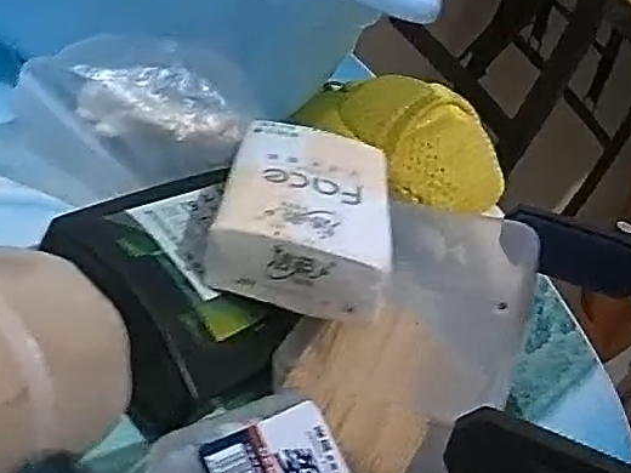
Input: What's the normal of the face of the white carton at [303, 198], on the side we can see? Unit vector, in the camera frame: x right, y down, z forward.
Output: (0.19, -0.82, -0.54)
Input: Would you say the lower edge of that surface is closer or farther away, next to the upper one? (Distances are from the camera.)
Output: closer
